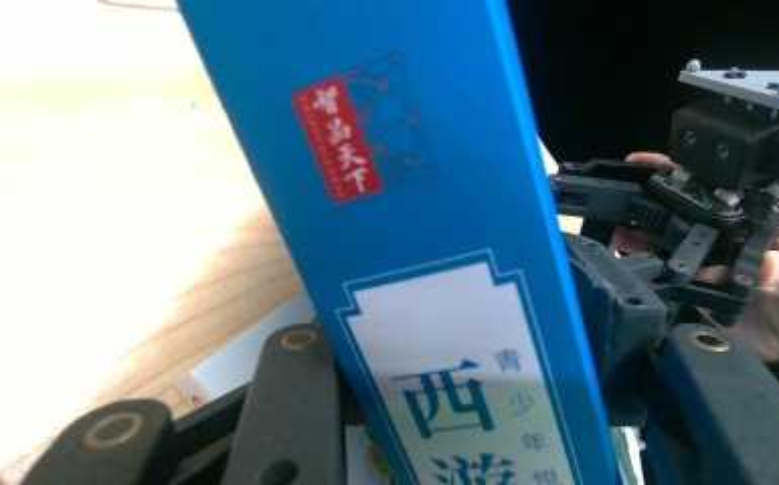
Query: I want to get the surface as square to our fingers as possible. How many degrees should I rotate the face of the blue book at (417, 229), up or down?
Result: turn it up by 3°
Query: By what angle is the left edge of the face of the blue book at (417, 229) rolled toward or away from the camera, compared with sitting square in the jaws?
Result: away from the camera by 5°
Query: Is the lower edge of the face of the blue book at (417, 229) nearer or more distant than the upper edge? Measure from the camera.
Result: more distant
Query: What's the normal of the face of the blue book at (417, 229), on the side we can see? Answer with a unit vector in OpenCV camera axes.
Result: x=-0.17, y=0.36, z=-0.91
